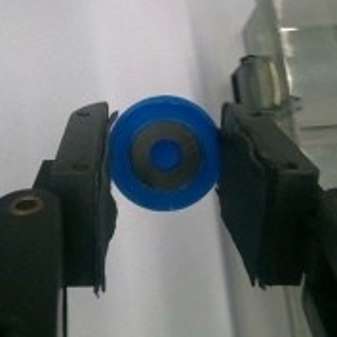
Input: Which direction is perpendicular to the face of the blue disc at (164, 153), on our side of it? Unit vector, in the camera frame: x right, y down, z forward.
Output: [0.05, 0.22, -0.97]
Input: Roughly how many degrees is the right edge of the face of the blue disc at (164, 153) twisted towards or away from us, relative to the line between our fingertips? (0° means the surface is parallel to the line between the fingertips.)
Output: 3 deg towards us
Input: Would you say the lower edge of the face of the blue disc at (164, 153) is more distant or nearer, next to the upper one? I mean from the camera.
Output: More distant
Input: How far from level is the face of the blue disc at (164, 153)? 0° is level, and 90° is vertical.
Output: 20 deg
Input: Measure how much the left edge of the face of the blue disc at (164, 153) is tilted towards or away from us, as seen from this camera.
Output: 3 deg towards us
